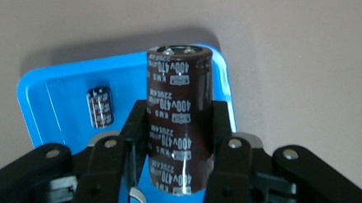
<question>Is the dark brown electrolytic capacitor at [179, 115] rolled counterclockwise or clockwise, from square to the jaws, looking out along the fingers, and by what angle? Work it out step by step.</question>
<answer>Ends: upper [180, 46]; lower [178, 195]
Axis, lower to upper (right, down, forward): [0.00, -0.95, -0.30]
Fingers: [0.06, -0.36, 0.93]
Result: CW by 2 deg</answer>
